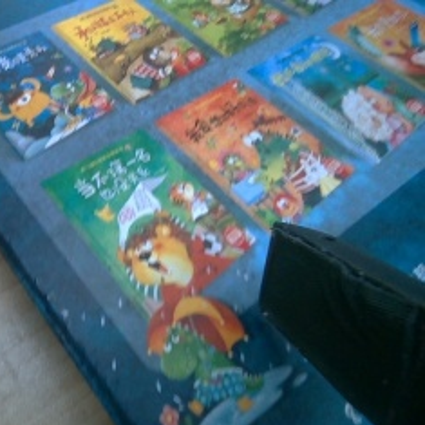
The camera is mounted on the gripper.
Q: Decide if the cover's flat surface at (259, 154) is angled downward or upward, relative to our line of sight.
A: up
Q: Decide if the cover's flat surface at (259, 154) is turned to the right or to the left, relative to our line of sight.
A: right
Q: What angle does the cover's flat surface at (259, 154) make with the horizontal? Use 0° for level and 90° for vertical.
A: 0°
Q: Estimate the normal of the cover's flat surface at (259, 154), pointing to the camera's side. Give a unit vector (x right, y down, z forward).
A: (0.35, -0.50, -0.79)
